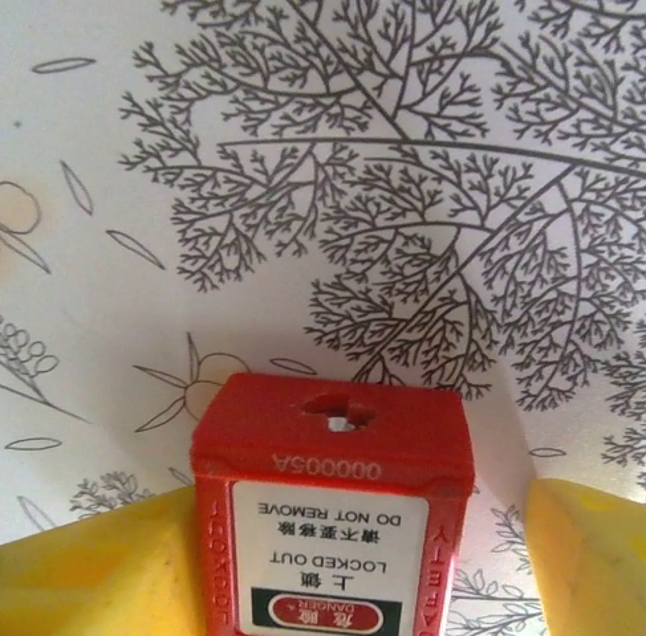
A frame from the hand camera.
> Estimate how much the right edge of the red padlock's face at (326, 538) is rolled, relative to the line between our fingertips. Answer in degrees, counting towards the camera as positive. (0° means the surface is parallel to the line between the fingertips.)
3
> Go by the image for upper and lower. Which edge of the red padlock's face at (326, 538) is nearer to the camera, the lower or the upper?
The upper edge.
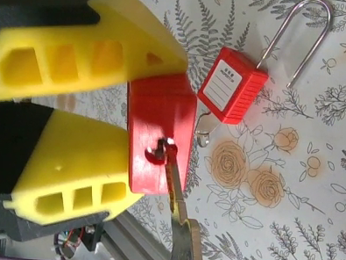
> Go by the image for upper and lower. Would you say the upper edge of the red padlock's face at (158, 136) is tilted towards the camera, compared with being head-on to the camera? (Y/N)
Y
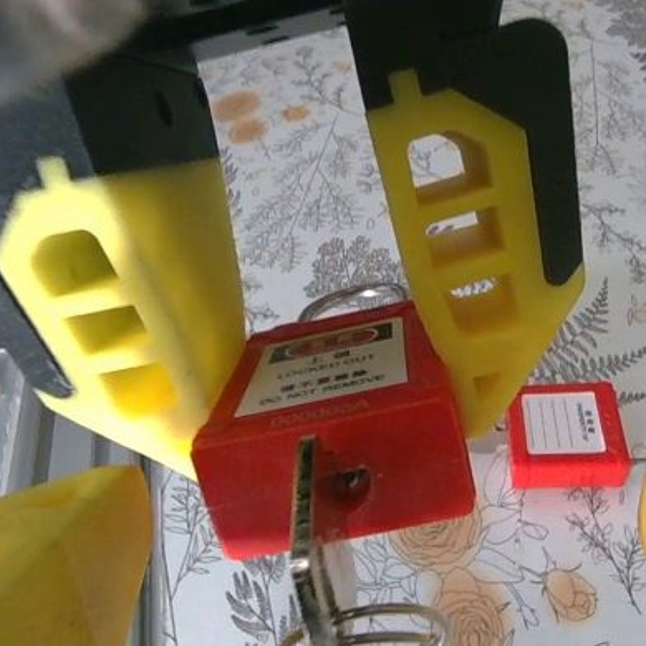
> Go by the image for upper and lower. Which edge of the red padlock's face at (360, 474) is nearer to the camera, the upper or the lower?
The upper edge.
